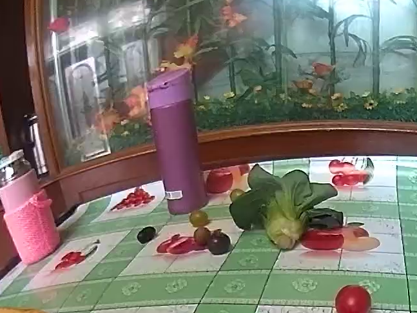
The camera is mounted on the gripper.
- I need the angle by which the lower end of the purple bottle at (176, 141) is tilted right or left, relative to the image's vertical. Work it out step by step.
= Ends: lower (189, 213); upper (167, 71)
Result: 9° right
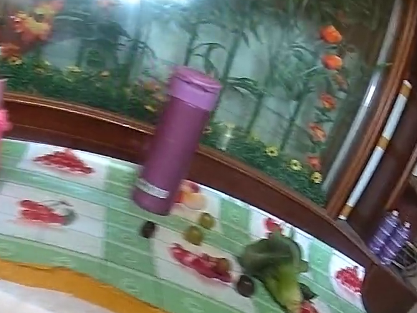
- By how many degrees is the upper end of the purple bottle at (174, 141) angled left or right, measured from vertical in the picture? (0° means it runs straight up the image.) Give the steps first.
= Ends: upper (198, 72); lower (149, 211)
Result: 20° right
